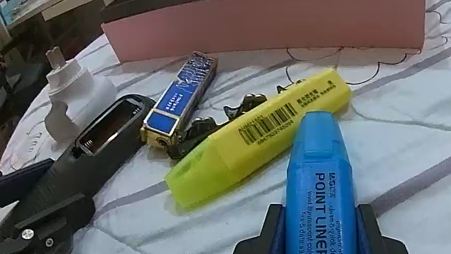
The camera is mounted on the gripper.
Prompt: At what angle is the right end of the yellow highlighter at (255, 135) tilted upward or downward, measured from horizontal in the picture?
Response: 39° up

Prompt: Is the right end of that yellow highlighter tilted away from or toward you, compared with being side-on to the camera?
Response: away

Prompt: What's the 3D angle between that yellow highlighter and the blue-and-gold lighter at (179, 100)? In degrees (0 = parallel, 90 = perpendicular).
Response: 43°

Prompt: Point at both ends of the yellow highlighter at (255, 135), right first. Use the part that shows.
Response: (338, 71) and (174, 202)

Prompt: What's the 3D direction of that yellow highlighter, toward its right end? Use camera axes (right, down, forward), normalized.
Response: (0.79, -0.61, 0.10)

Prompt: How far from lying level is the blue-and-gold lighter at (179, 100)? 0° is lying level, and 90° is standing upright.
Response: 0°

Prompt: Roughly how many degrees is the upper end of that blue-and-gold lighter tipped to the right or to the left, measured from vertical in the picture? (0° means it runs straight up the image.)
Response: 32° right

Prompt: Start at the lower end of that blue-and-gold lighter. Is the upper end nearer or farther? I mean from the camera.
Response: farther

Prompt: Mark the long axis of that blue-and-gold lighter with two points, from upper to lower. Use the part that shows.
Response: (209, 54) and (152, 146)

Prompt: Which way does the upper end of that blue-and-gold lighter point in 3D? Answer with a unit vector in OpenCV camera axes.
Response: (0.31, -0.70, 0.64)

